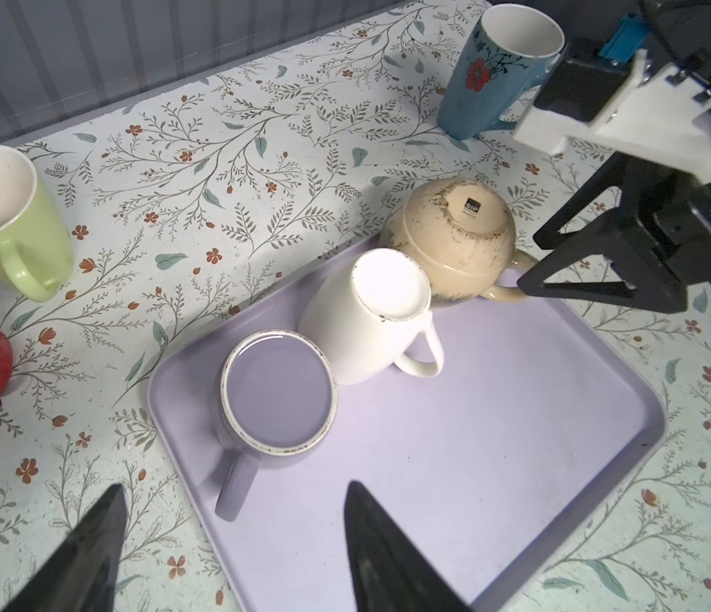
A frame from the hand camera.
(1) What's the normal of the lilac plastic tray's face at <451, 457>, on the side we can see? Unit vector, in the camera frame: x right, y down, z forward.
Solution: x=0.33, y=-0.41, z=-0.85
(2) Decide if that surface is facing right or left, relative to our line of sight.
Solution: right
